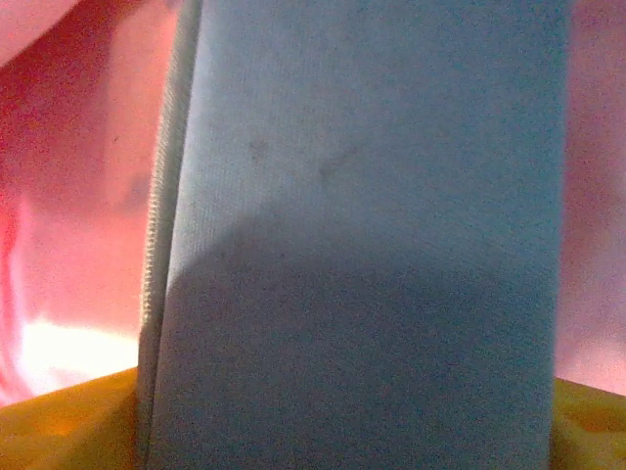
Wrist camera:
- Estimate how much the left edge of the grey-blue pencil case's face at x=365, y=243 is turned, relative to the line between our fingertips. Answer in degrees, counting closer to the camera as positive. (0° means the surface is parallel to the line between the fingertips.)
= -3
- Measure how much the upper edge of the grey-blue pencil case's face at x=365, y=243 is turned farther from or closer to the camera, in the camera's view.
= 2 deg farther
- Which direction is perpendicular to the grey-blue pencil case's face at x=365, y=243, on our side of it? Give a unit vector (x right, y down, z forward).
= [-0.07, -0.06, -1.00]
